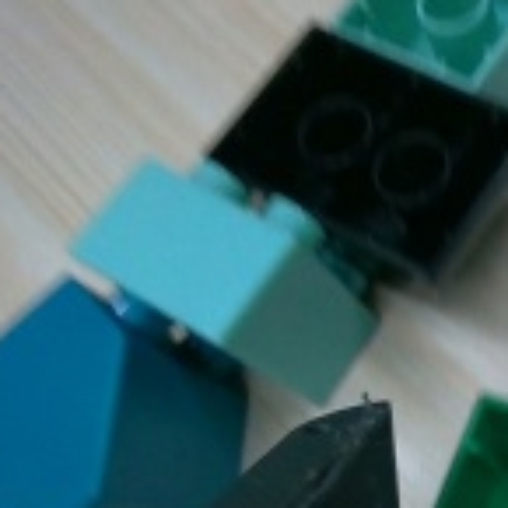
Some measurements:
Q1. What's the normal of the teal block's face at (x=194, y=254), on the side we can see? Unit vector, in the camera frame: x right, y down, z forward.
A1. x=-0.47, y=-0.45, z=-0.75

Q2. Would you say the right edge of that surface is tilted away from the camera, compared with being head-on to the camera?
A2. no

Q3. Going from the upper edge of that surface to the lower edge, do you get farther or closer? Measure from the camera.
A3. closer

